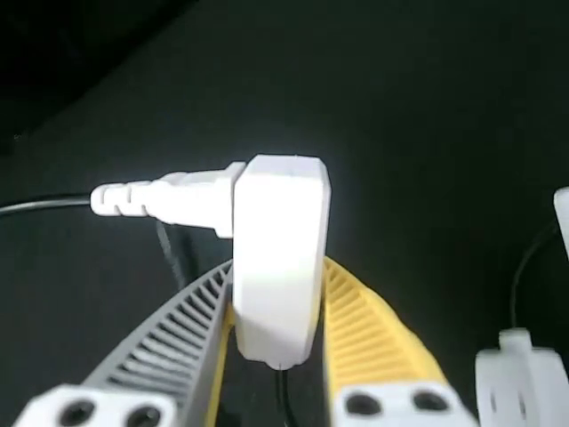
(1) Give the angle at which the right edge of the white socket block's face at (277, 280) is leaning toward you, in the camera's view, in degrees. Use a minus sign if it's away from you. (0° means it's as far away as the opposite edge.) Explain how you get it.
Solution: Normal (right, down, forward): x=-0.13, y=0.33, z=-0.93
Result: 10
